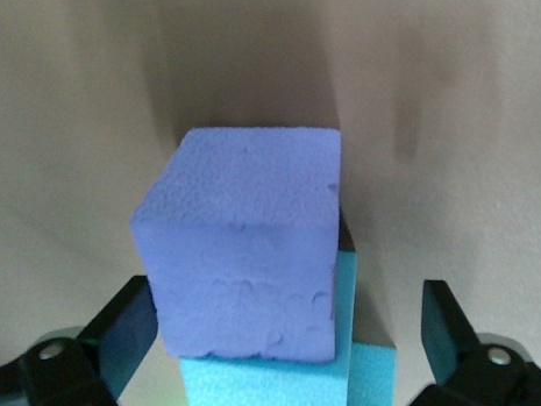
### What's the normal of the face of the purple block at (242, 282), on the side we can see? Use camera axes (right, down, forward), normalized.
[-0.19, 0.59, -0.78]

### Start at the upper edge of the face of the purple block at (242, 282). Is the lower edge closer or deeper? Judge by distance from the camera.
deeper

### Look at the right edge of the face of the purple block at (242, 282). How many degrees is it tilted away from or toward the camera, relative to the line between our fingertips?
6 degrees toward the camera

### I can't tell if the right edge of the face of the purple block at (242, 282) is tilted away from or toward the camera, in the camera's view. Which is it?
toward the camera

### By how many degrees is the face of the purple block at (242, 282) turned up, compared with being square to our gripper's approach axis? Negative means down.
-22

